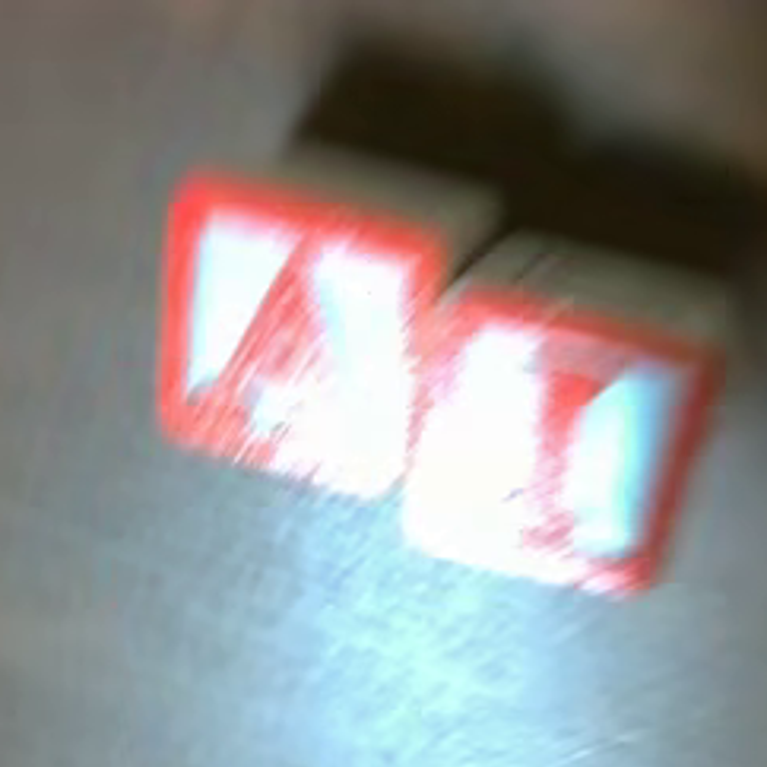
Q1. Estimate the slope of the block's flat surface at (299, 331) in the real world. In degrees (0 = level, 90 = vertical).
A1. 1 degree

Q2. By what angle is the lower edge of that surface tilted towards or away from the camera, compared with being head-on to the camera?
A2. 14 degrees away from the camera

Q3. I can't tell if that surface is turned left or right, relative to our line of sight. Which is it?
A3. Left

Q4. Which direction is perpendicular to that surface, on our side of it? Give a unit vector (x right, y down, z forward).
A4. x=-0.30, y=0.27, z=-0.92

